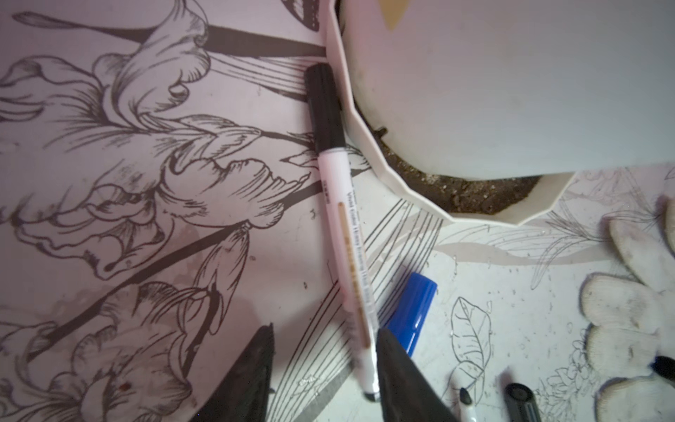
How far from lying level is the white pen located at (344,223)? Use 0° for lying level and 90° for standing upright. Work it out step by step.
Ends: upper (314,65); lower (376,400)
Axis, lower to upper (right, down, forward): x=-0.19, y=-0.98, z=-0.07
Up: x=0.32, y=-0.02, z=-0.95
Result: 1 deg.
